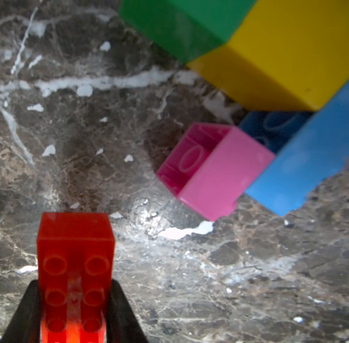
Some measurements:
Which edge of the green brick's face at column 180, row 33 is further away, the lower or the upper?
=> Lower.
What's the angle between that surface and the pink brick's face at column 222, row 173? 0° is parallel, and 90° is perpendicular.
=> 90 degrees.
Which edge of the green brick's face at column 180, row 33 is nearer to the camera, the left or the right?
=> Right.
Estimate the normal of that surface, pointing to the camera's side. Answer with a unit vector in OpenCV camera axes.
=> [-0.59, 0.80, 0.02]
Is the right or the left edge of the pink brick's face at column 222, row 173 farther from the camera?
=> Right.
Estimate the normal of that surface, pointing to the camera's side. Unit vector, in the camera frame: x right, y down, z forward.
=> [0.34, 0.27, -0.90]
